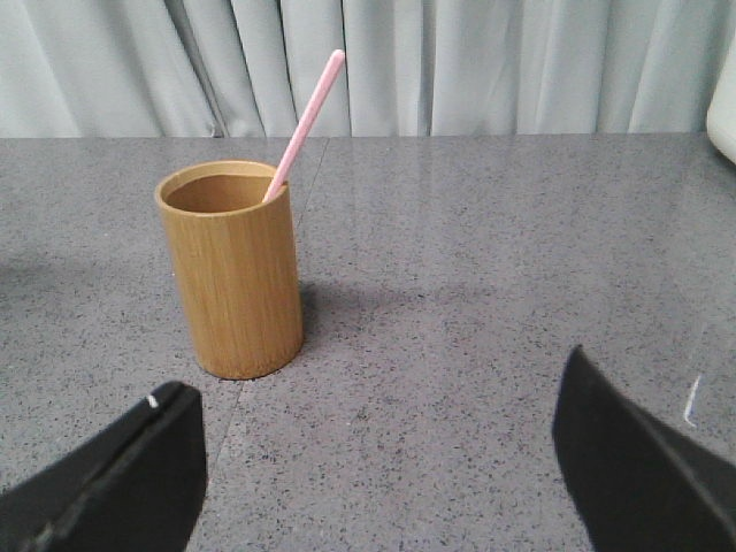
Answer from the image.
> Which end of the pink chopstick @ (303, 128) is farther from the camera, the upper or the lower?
Lower
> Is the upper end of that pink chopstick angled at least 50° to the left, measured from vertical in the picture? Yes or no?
No
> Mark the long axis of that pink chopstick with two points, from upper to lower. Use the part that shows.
(341, 50) and (266, 203)
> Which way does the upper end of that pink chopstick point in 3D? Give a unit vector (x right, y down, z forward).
x=0.48, y=-0.74, z=-0.47
